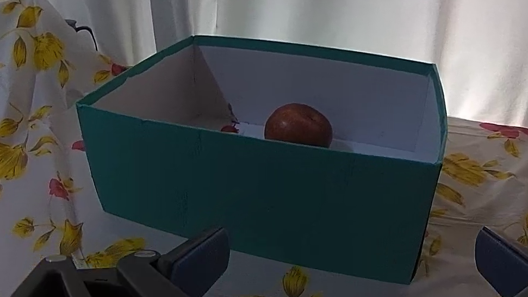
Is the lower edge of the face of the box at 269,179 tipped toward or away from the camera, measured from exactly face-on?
away
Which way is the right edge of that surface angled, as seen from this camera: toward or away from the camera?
toward
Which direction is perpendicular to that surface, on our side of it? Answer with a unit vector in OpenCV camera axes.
(-0.33, 0.50, -0.80)
